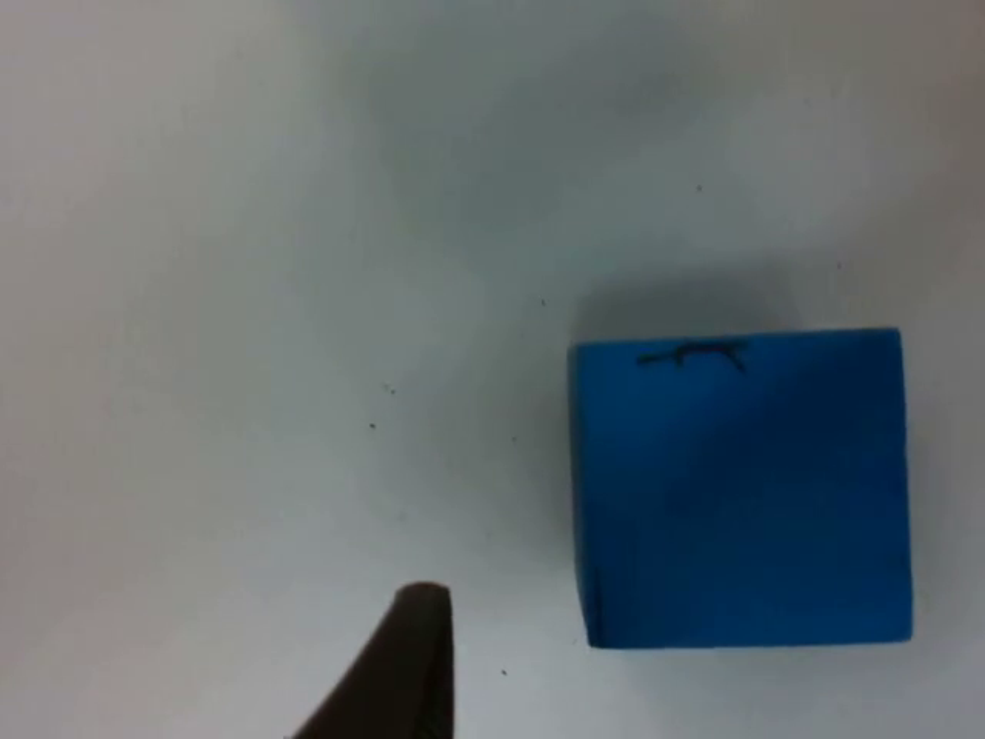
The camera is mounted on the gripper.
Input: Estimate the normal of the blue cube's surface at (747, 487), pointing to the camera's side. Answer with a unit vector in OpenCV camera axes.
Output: [-0.06, -0.04, -1.00]
